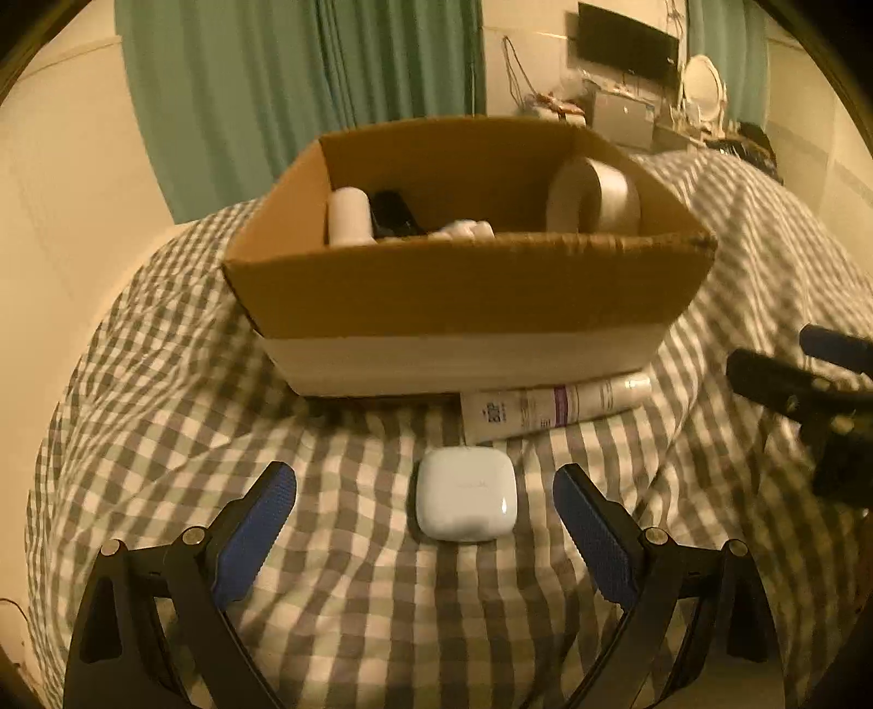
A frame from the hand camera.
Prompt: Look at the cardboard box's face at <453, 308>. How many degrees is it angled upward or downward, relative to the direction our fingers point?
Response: 37° down

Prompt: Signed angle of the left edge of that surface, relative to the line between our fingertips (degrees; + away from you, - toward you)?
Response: -1

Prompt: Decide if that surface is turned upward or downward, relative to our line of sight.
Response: Down

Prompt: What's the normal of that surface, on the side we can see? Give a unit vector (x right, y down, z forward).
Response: (0.05, 0.76, -0.65)

